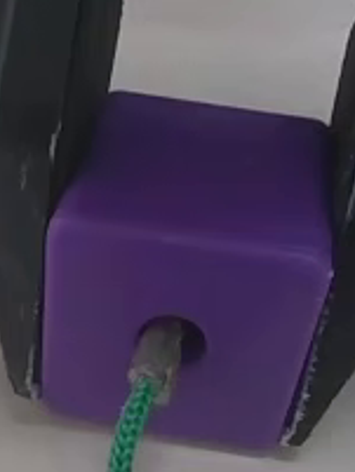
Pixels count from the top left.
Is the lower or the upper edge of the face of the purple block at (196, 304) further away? the lower edge
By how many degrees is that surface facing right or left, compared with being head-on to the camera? 6° left
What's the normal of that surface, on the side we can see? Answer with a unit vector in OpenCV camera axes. (-0.11, 0.50, -0.86)
